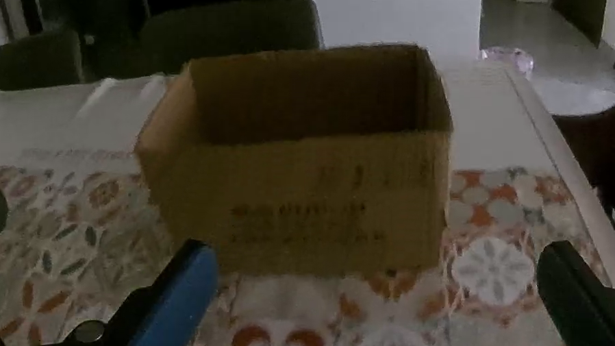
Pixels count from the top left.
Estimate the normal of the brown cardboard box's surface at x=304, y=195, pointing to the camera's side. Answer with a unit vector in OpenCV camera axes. x=-0.09, y=0.66, z=-0.74
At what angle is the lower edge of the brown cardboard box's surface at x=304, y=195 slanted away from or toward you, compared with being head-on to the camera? 45° away from me
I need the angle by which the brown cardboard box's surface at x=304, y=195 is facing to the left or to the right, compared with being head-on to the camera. 7° to the left
